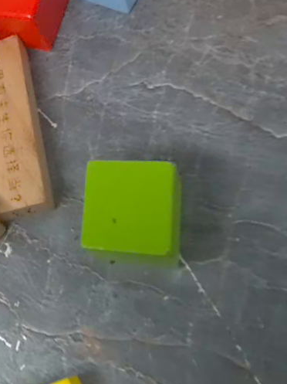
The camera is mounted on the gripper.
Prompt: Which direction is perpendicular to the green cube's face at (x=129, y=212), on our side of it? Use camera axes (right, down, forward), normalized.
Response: x=-0.13, y=-0.23, z=-0.96

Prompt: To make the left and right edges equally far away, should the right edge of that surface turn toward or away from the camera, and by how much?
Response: Turn it away from the camera by 9 deg.

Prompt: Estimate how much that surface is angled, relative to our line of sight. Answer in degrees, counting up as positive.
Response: 12

